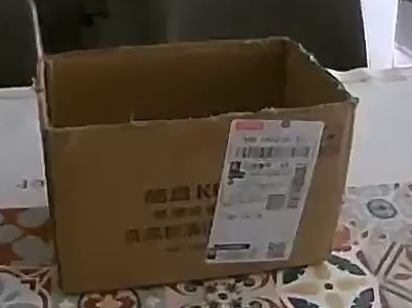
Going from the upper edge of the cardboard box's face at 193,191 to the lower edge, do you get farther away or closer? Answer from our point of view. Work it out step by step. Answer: Normal (right, down, forward): [0.21, 0.49, -0.85]
Result: farther away
